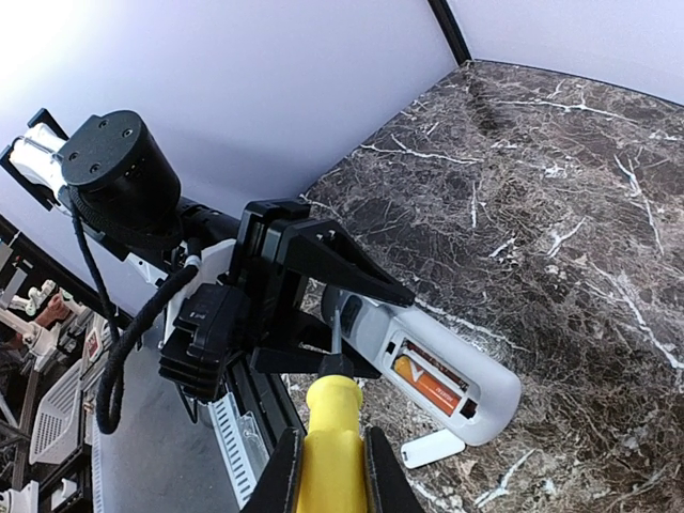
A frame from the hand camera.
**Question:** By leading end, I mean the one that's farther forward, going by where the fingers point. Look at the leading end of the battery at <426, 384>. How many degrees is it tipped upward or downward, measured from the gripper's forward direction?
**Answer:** 8° upward.

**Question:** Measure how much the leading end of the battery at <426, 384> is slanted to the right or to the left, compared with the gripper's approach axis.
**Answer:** 36° to the left.

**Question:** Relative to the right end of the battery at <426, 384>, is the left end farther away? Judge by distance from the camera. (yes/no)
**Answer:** Yes.

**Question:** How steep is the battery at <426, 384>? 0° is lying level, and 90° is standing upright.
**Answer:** 8°.

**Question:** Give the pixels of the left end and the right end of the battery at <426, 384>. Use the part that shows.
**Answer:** <396, 359> and <455, 409>

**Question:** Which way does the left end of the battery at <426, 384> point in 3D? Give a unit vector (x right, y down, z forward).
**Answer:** x=-0.60, y=-0.44, z=0.67

